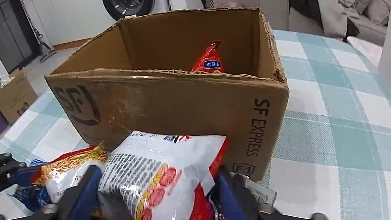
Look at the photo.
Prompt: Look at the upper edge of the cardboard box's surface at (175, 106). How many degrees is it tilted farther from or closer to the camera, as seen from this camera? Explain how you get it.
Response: Normal (right, down, forward): [-0.23, 0.67, -0.70]
Result: 44 degrees closer to the camera

